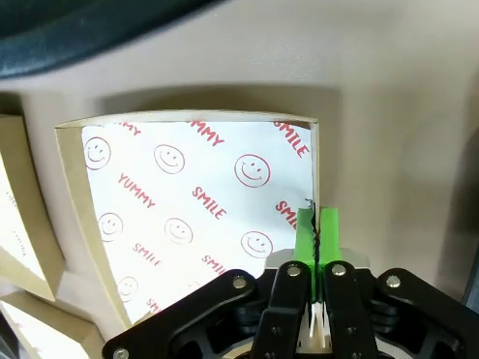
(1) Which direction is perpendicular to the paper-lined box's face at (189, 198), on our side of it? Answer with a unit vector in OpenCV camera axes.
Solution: [-0.26, 0.42, -0.87]
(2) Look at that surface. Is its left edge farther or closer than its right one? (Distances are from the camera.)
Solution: farther
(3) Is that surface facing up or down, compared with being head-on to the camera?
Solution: down
